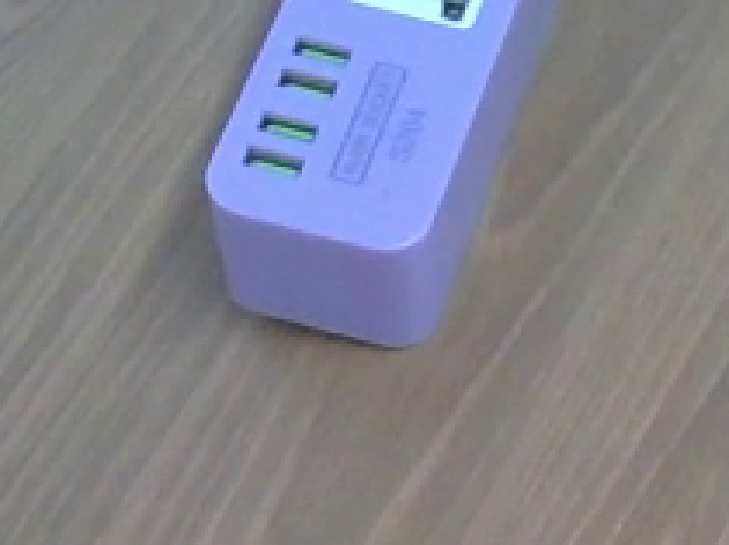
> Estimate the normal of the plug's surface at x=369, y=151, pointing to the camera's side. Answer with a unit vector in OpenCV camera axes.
x=-0.08, y=-0.63, z=-0.77
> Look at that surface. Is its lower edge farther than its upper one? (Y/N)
N
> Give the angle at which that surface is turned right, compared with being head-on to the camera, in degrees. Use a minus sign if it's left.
-6
